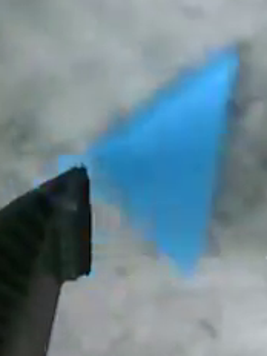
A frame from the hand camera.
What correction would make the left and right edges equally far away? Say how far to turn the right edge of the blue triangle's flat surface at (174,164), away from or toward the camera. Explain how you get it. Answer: Normal (right, down, forward): x=-0.08, y=0.48, z=-0.88
Result: turn it 2 degrees away from the camera
